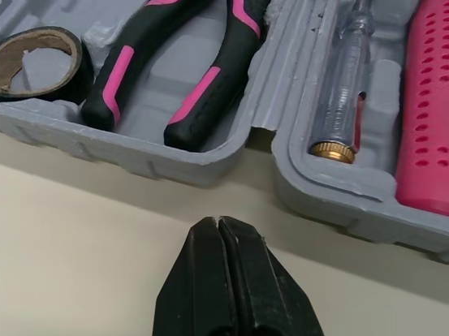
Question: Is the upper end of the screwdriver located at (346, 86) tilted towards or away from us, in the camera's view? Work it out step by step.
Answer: Ends: upper (363, 0); lower (331, 160)
Axis, lower to upper (right, down, forward): x=0.30, y=-0.80, z=0.52
Result: away

